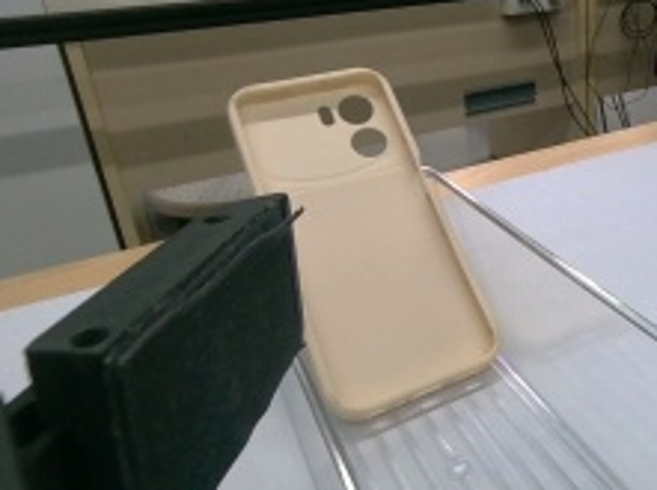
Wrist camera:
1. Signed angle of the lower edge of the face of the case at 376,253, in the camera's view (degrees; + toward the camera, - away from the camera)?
23
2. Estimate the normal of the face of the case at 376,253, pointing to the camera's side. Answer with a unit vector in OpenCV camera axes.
(0.00, -0.40, -0.91)
